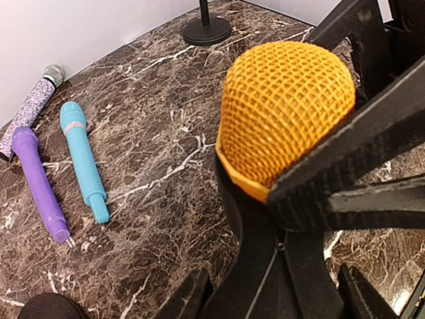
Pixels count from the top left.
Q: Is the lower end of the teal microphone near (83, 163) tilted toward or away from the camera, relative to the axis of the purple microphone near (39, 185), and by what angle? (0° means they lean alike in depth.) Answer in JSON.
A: {"direction": "away", "degrees": 2}
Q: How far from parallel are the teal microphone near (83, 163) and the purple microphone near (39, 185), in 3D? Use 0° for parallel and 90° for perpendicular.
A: 10°.
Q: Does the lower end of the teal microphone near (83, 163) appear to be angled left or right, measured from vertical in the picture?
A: Right.
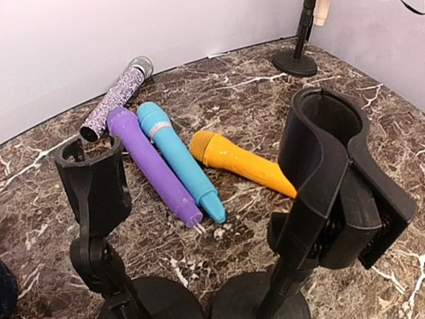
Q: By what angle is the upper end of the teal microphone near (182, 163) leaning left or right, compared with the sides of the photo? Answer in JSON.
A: {"direction": "left", "degrees": 35}
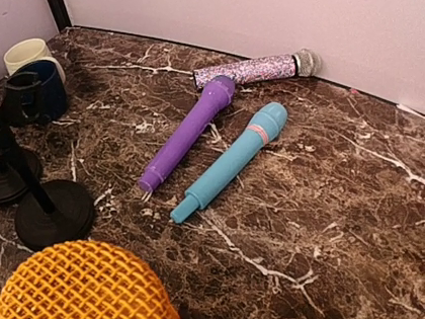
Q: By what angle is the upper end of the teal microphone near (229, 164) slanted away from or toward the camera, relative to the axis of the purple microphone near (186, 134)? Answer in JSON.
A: {"direction": "toward", "degrees": 4}
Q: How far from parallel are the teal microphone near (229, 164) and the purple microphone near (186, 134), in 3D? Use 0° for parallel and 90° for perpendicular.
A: 10°.
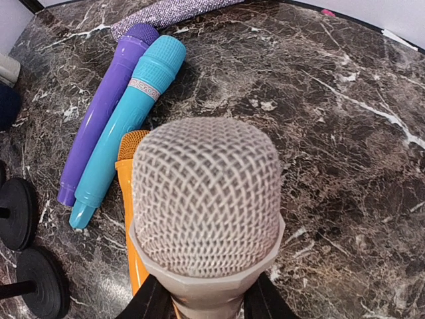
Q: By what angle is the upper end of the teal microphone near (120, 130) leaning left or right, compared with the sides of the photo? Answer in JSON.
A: {"direction": "right", "degrees": 28}
